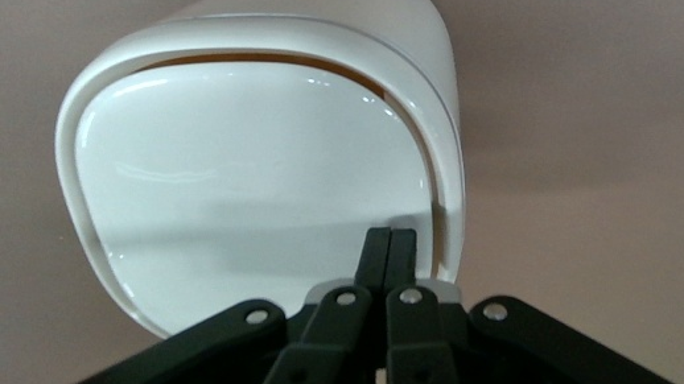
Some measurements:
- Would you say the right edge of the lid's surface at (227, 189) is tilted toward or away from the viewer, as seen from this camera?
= toward
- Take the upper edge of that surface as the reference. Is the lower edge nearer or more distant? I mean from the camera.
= more distant
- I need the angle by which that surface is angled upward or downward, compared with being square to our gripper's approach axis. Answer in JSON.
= {"direction": "down", "degrees": 14}
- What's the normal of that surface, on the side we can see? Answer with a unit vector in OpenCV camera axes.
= x=-0.21, y=0.57, z=-0.80
